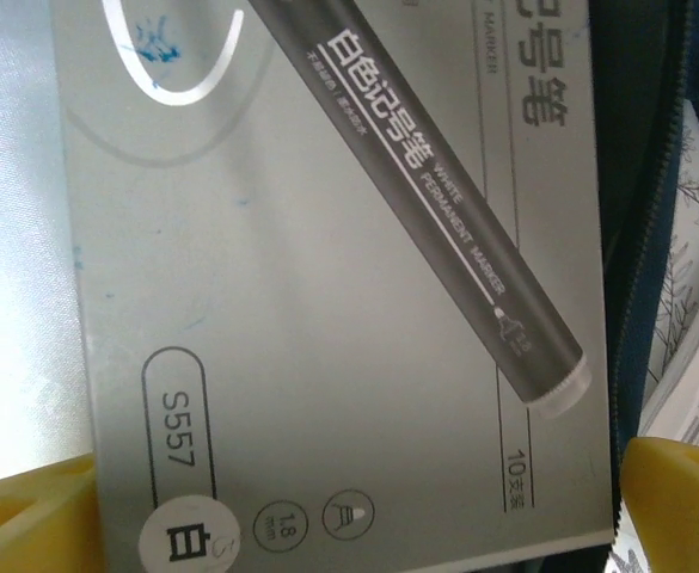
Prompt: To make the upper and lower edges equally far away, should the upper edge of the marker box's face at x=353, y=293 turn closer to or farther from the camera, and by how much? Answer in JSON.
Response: {"turn": "farther", "degrees": 4}

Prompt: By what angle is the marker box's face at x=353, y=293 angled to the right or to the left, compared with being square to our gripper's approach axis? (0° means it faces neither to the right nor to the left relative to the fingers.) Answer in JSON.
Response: {"direction": "right", "degrees": 13}

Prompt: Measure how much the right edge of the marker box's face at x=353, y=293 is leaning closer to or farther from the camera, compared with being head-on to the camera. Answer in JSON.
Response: {"direction": "farther", "degrees": 8}

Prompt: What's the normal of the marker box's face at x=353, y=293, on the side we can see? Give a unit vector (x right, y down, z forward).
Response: [0.13, 0.06, -0.99]

